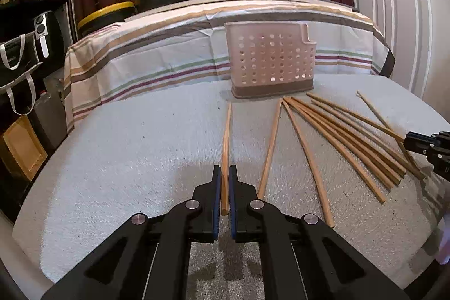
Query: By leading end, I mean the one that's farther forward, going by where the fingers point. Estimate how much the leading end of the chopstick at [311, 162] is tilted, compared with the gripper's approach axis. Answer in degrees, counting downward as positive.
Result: -20
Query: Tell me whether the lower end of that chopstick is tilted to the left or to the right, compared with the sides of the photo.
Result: Right.
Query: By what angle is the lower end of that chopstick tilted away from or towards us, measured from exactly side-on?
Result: Towards by 47 deg.
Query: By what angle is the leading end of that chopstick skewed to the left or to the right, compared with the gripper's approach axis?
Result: Right by 5 deg.
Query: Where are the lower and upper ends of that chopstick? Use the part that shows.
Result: [332, 227] and [283, 100]
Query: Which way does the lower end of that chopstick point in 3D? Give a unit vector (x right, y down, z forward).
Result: (-0.07, 0.67, -0.74)
